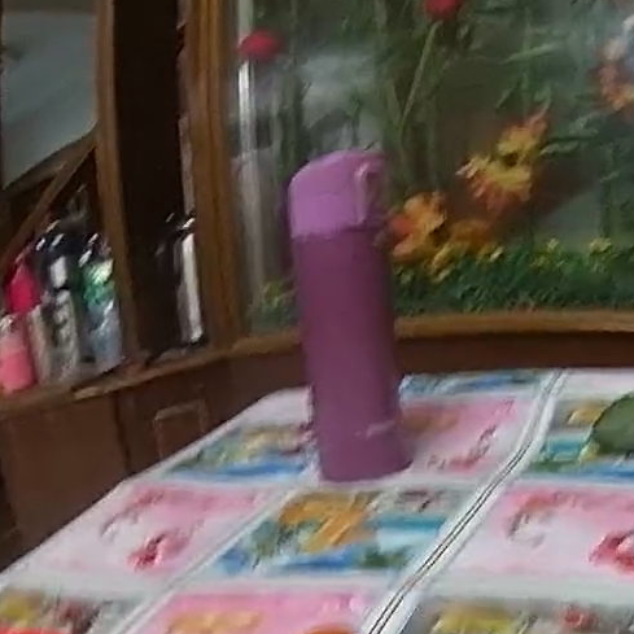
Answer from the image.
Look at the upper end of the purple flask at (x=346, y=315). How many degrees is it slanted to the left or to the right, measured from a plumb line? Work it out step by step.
Ends: upper (x=334, y=152); lower (x=364, y=480)
Axis, lower to upper (right, down, forward): (-0.14, -0.98, -0.13)
Up: (-0.14, -0.99, -0.09)
Result: 0 degrees.
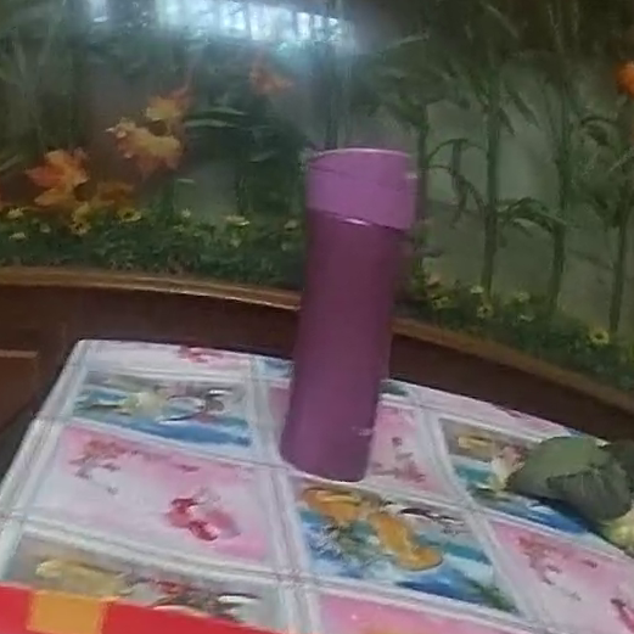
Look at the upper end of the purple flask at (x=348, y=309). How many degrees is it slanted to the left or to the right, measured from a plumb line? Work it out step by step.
Ends: upper (x=363, y=142); lower (x=320, y=477)
Axis, lower to upper (right, down, forward): (0.18, -0.97, -0.17)
Up: (0.22, -0.97, -0.14)
Result: 2 degrees to the left.
